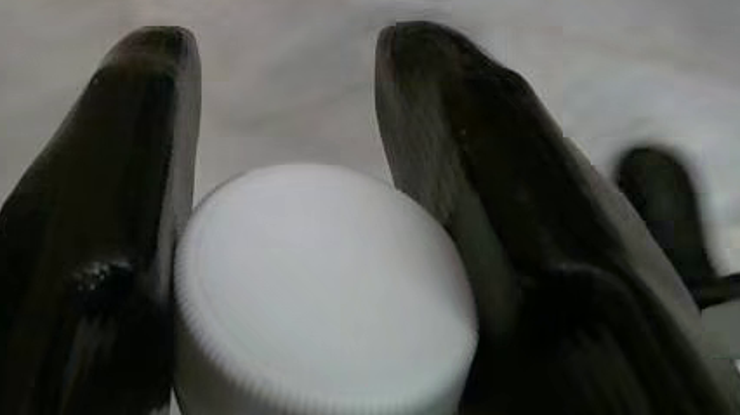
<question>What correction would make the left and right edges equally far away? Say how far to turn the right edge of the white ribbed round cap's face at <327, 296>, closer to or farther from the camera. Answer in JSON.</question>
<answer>{"turn": "closer", "degrees": 7}</answer>
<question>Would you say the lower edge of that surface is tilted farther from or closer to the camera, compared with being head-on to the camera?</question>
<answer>Closer.</answer>
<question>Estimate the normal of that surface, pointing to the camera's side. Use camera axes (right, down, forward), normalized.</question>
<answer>(0.14, -0.61, -0.78)</answer>
